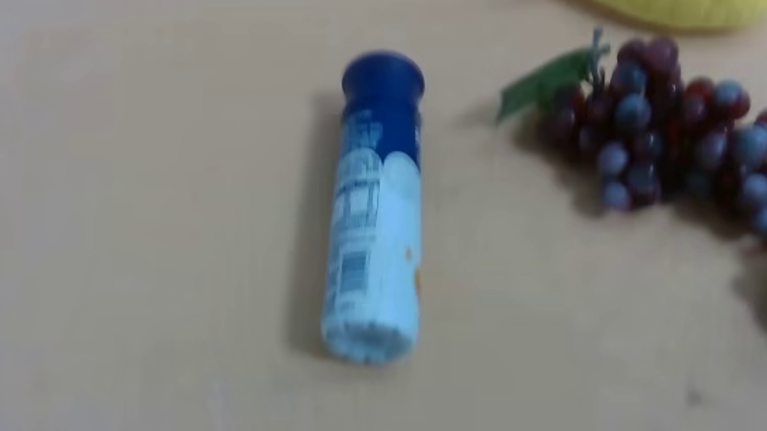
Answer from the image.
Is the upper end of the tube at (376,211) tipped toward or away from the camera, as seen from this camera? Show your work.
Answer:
Ends: upper (389,51); lower (363,363)
Axis, lower to upper (right, down, forward): [0.07, -0.83, 0.56]
Result: away
